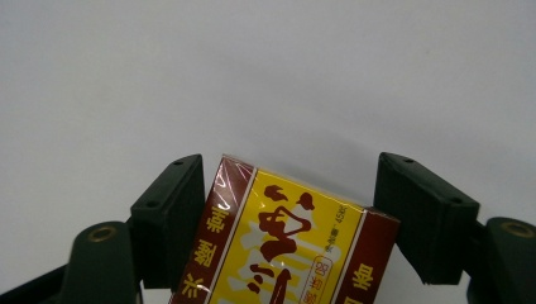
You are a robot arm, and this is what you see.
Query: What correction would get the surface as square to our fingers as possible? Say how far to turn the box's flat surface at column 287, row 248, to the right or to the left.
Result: Turn it 4° right
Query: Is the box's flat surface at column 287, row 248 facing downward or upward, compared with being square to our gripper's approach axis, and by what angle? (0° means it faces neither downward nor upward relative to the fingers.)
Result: 22° up
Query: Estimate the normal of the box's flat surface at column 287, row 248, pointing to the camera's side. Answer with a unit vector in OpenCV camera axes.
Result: (-0.05, -0.07, -1.00)
